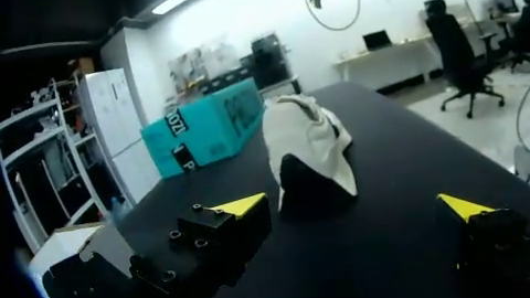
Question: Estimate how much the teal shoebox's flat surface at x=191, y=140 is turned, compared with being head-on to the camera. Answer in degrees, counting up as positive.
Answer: -26

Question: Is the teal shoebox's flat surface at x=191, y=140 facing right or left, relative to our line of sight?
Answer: left

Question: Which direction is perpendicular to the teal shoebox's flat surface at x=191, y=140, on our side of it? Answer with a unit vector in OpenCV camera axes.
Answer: (-0.17, 0.42, -0.89)

